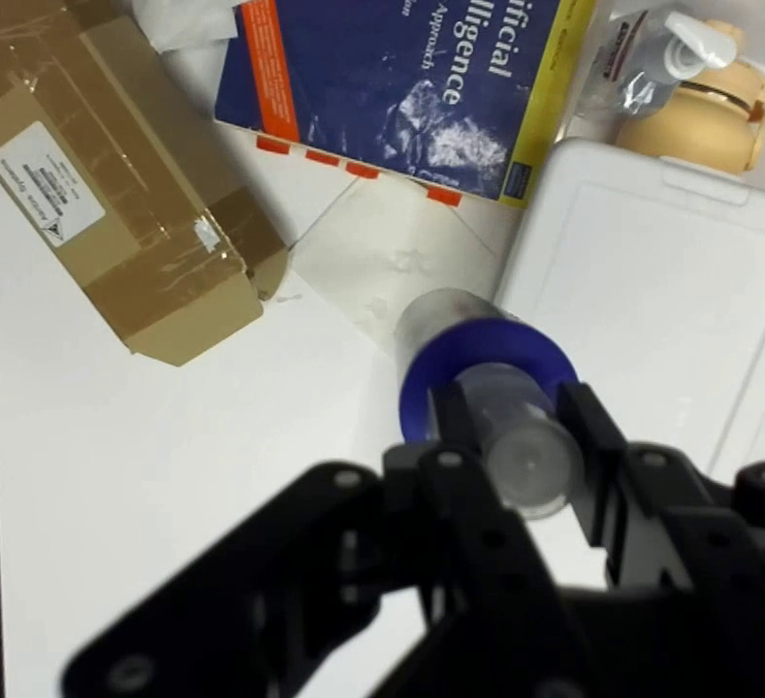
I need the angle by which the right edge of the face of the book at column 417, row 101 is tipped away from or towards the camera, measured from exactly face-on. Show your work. Normal (right, down, forward): [0.01, 0.30, -0.95]
Result: 3° away
